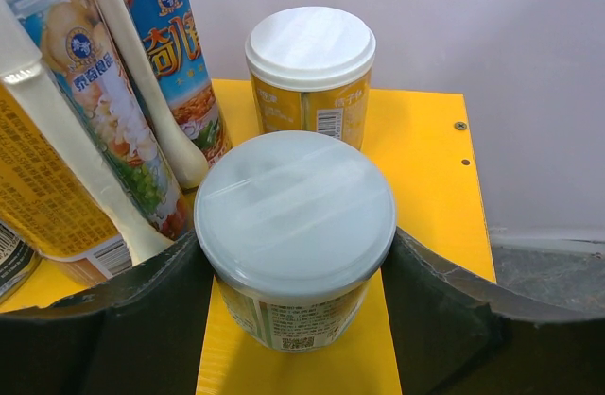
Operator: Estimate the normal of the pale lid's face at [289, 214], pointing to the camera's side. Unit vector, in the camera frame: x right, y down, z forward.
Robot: [0.04, -0.57, -0.82]
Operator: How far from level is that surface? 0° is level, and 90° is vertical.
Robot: 5°
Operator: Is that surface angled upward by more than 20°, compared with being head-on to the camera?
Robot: Yes
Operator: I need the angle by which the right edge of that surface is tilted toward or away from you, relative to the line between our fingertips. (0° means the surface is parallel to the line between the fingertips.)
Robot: Away by 2°
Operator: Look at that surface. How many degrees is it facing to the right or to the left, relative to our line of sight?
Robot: Right by 1°
